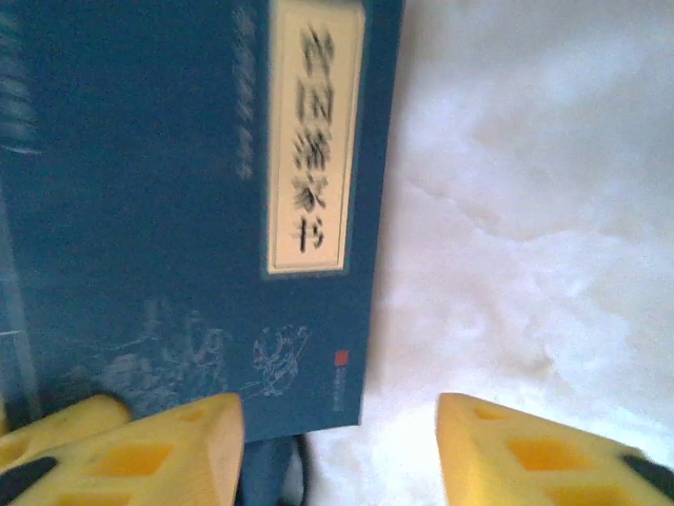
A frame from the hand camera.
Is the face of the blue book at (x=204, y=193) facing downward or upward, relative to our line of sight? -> down
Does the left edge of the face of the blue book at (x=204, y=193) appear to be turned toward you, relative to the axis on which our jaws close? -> yep
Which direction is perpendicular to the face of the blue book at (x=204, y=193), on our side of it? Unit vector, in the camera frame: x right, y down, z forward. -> (0.39, 0.28, -0.88)
